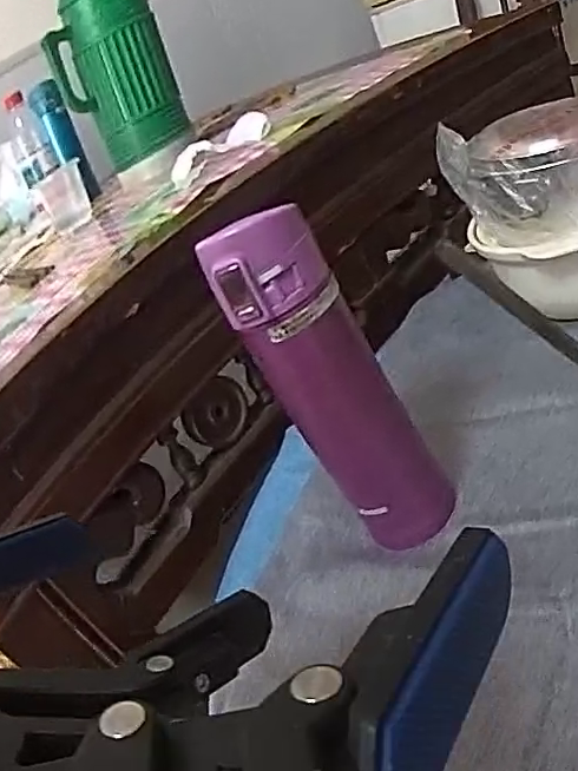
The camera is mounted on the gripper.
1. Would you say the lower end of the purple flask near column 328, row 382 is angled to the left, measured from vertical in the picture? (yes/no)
No
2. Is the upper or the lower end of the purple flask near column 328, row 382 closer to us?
The upper end
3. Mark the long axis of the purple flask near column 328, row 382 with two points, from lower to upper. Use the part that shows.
column 430, row 541 and column 241, row 215
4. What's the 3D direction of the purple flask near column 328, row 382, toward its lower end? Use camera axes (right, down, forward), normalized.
x=0.49, y=0.76, z=0.44
